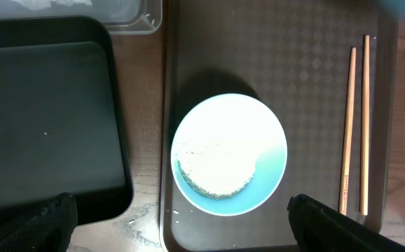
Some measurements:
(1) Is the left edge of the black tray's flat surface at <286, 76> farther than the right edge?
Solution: no
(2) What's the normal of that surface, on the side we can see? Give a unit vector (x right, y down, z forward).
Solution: (0.27, 0.04, -0.96)
